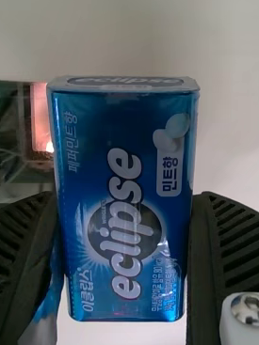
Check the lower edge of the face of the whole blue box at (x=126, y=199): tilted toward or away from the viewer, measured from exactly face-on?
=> Away
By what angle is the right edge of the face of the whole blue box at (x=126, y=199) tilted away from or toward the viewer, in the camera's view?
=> Toward by 4 degrees
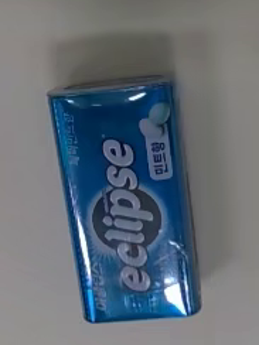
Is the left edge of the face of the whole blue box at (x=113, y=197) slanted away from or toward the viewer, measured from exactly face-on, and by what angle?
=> Away by 6 degrees
